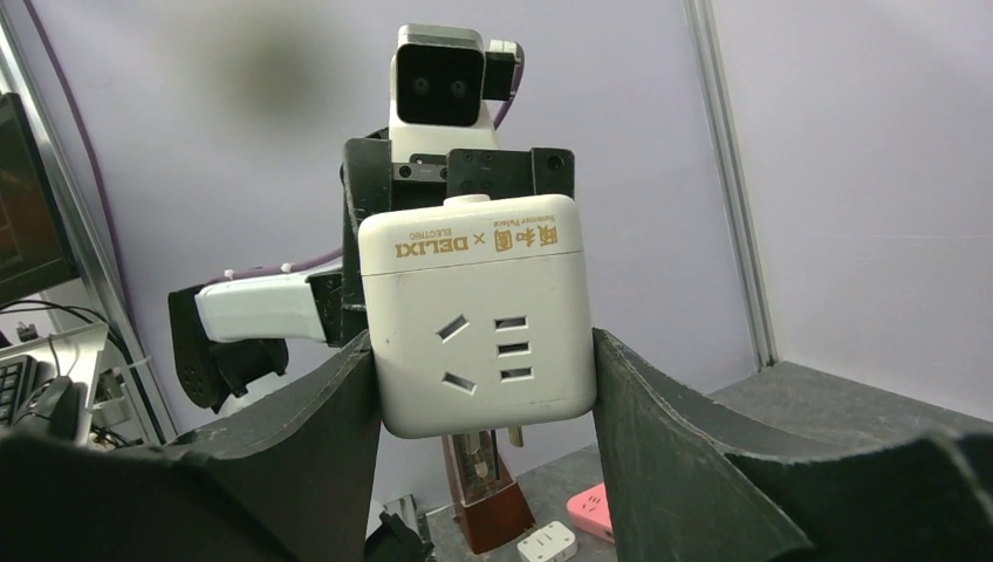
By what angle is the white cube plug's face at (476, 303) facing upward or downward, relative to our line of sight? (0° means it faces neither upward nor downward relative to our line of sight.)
Down by 5°
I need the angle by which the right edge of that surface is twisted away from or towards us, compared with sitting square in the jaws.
Away by 2°
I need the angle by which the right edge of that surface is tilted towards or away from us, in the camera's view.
0°
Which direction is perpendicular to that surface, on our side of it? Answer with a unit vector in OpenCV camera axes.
[0.04, 0.05, -1.00]
